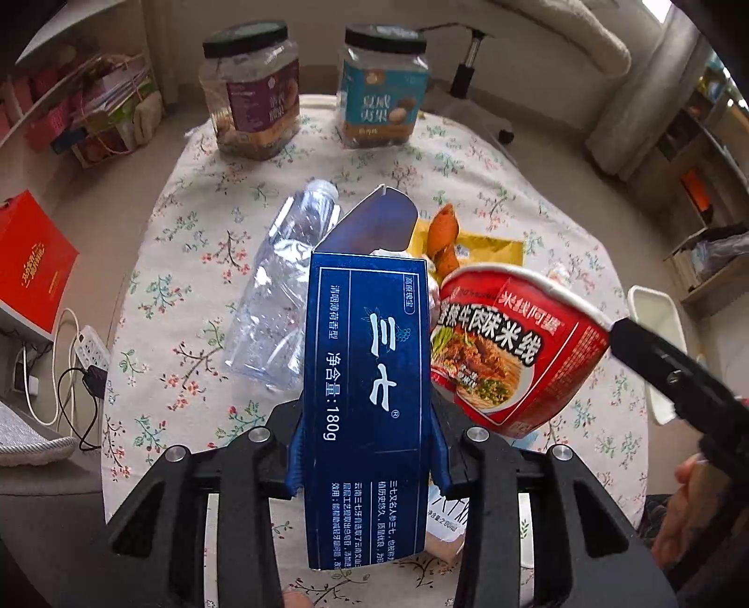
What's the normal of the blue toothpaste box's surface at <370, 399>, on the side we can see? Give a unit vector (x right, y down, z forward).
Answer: (0.21, -0.20, -0.96)
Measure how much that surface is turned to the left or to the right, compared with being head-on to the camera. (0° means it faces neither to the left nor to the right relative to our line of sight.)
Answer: 11° right
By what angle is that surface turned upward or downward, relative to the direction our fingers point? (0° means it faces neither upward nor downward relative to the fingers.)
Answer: 26° up
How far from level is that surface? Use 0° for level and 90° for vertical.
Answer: 13°
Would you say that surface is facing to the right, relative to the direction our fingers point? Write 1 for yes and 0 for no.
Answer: 1
